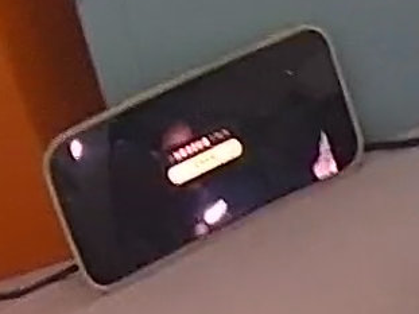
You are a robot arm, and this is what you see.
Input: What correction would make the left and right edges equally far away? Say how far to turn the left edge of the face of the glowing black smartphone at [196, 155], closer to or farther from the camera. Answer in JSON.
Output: {"turn": "farther", "degrees": 2}
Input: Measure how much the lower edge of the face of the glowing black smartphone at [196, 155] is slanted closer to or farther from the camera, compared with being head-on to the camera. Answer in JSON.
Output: {"direction": "farther", "degrees": 4}
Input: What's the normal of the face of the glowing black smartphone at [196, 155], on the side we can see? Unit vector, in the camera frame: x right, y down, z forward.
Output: (0.05, 0.07, -1.00)
